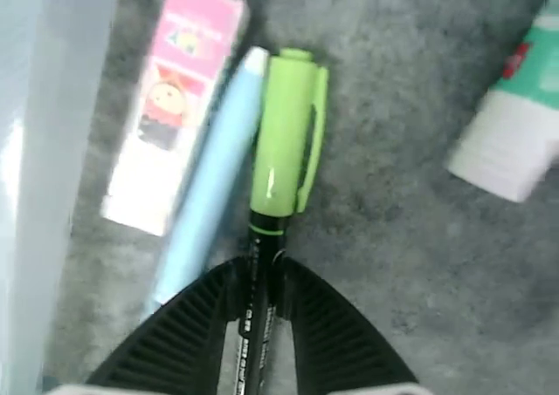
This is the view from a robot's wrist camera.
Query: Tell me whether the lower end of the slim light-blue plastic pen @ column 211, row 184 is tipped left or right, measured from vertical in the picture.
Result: left
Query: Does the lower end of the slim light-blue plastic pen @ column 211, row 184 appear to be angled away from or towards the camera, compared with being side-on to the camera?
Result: away from the camera
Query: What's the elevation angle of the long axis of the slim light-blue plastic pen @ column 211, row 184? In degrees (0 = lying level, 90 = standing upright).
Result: 5°
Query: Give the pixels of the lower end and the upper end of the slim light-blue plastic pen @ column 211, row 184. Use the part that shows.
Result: column 160, row 321 and column 261, row 48
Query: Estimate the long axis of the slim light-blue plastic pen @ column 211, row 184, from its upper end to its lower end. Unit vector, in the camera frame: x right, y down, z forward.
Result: (-0.38, 0.90, 0.20)
